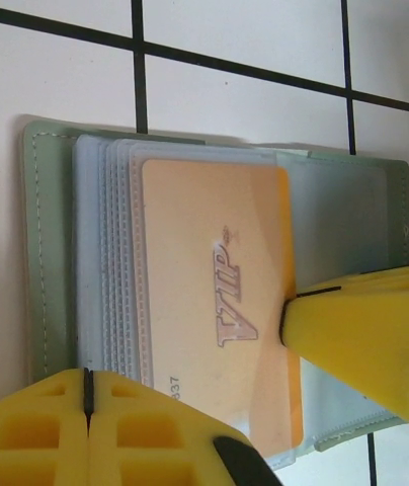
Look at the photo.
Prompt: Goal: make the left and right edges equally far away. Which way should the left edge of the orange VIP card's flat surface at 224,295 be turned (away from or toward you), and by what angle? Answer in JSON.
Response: {"turn": "away", "degrees": 45}

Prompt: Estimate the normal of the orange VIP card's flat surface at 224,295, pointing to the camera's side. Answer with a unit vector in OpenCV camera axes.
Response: x=0.67, y=-0.05, z=-0.74

